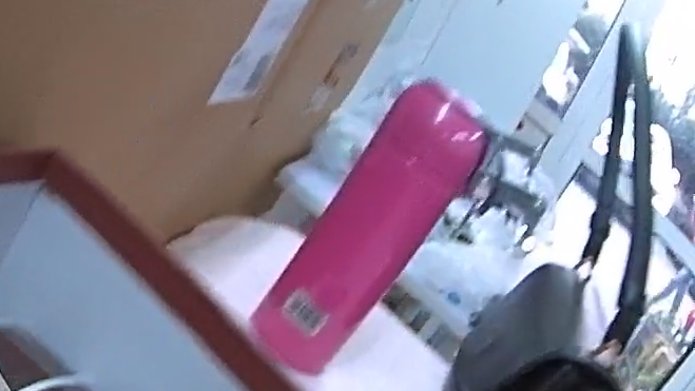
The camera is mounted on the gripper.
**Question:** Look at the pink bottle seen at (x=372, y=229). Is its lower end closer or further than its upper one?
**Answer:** further

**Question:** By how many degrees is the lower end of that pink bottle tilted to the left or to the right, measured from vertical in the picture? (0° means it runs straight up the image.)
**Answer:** 35 degrees left

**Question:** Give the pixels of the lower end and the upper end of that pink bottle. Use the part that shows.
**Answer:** (x=277, y=357) and (x=458, y=96)

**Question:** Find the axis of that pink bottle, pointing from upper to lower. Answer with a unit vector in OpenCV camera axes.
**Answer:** [-0.56, 0.78, 0.28]

